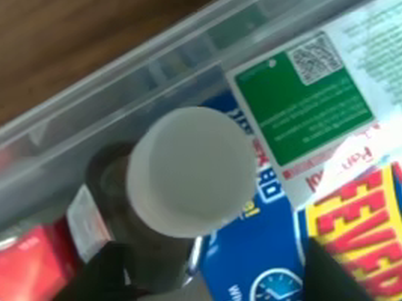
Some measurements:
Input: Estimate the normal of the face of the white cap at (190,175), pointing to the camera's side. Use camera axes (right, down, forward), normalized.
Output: (-0.02, -0.02, -1.00)
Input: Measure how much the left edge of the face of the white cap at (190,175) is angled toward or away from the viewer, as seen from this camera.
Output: 2 degrees away
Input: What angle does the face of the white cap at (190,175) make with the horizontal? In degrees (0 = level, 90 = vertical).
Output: 9 degrees
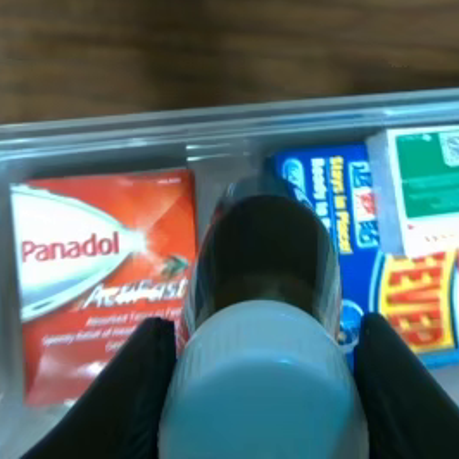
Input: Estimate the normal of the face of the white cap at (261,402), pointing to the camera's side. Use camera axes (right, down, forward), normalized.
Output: (-0.03, 0.23, -0.97)
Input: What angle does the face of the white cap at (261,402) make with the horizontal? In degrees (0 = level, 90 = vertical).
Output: 14 degrees
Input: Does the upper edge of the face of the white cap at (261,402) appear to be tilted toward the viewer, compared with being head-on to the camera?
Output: yes
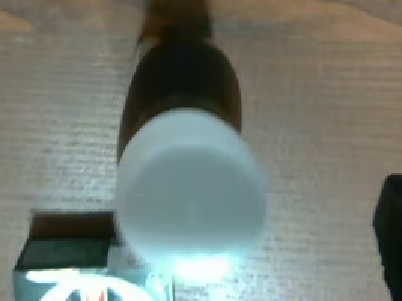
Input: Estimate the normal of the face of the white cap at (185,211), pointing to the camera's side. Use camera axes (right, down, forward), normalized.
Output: (0.01, 0.22, -0.98)
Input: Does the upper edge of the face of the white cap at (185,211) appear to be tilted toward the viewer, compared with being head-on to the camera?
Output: yes
